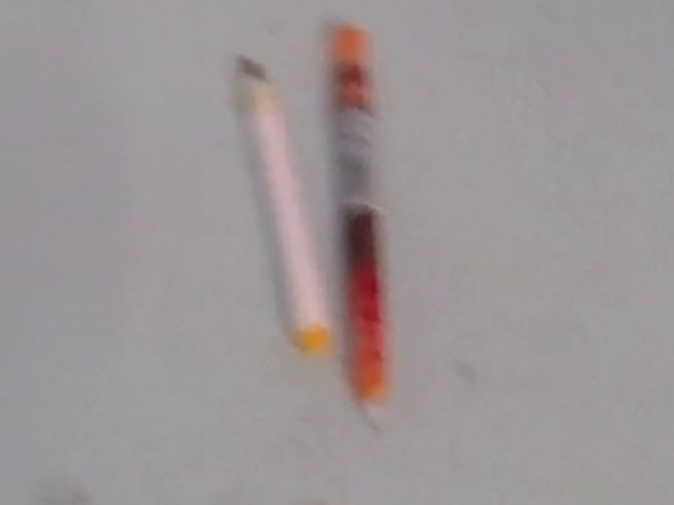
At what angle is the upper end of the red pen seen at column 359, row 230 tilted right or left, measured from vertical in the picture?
left by 3°
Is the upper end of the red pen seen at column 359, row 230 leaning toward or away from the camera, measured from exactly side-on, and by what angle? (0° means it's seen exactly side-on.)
away from the camera by 26°
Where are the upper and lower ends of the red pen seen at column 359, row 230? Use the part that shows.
column 347, row 25 and column 370, row 419
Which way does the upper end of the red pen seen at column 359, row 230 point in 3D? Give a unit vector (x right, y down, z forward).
x=-0.08, y=-0.91, z=0.41
